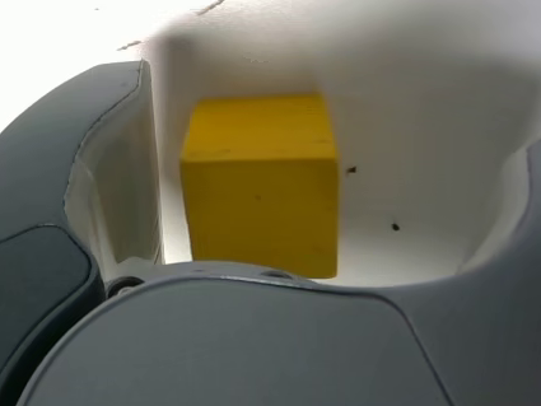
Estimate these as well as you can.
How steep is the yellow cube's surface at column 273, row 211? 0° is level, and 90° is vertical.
7 deg

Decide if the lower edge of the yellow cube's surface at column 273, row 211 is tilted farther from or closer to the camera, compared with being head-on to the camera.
farther from the camera

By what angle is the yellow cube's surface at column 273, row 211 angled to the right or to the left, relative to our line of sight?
to the right by 6 deg

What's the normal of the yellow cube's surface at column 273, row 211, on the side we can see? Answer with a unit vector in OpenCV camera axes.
(0.09, 0.54, -0.84)

